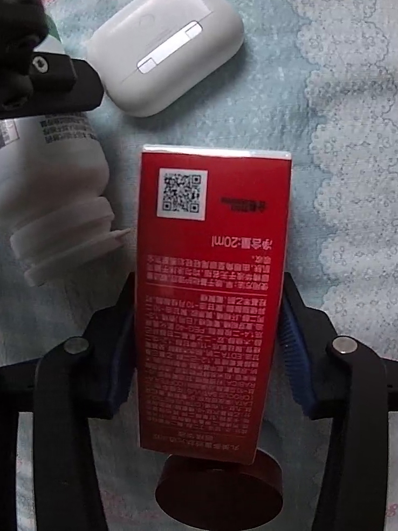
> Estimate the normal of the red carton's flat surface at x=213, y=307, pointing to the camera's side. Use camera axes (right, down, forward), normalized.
(-0.15, 0.22, -0.96)
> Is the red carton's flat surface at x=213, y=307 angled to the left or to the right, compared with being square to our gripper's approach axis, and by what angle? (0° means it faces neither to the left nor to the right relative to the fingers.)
left by 8 deg
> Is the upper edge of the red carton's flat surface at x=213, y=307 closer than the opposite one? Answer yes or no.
yes
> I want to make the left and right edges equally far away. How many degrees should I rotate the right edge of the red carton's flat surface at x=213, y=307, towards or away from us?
turn it away from us by 6 deg
